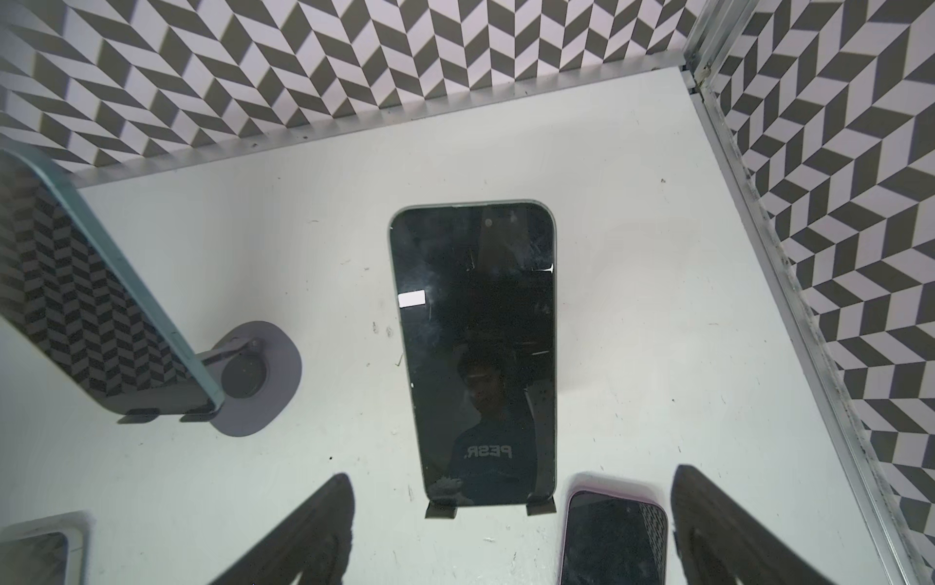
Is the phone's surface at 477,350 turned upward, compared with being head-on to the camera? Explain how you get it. Normal (right, down, forward): [-0.12, 0.28, -0.95]
Result: no
